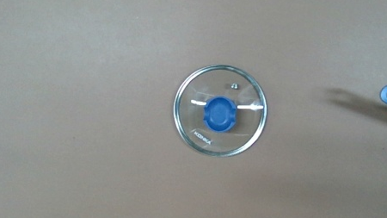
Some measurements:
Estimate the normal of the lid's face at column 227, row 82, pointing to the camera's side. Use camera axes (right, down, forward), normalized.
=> (-0.07, 0.07, -1.00)
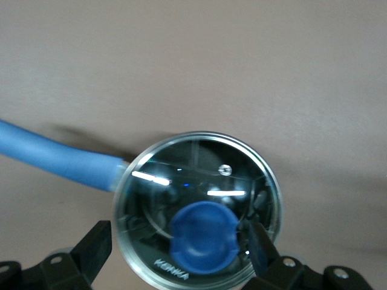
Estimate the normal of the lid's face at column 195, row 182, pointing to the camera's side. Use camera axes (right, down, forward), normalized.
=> (0.08, -0.04, -1.00)
